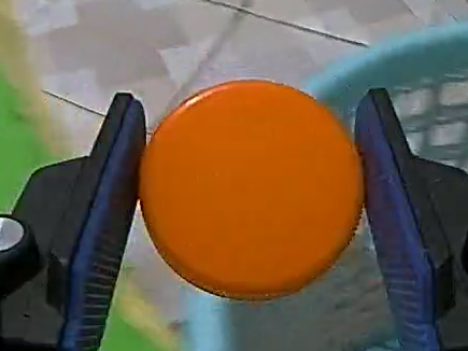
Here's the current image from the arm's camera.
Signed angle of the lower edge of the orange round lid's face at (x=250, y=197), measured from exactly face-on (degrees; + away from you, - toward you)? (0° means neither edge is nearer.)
3
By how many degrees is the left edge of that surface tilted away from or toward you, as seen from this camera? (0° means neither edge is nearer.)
1 degree toward
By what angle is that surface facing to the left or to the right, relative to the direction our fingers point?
0 degrees
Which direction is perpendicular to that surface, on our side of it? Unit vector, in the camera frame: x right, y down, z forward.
(0.00, 0.01, -1.00)
